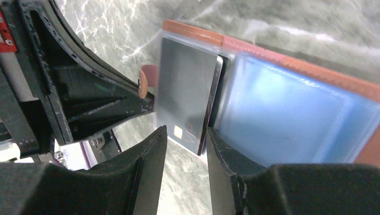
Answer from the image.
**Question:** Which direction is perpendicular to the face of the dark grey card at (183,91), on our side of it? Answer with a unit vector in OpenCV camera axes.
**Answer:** [-0.68, 0.23, -0.69]

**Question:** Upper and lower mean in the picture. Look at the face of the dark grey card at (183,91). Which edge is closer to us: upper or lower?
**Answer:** The upper edge.

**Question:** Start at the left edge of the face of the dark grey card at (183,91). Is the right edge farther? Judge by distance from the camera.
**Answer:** No.

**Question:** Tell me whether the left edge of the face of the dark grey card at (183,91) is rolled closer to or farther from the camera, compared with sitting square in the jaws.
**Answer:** Farther from the camera.

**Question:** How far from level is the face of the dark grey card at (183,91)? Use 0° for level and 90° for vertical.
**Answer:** 2°.

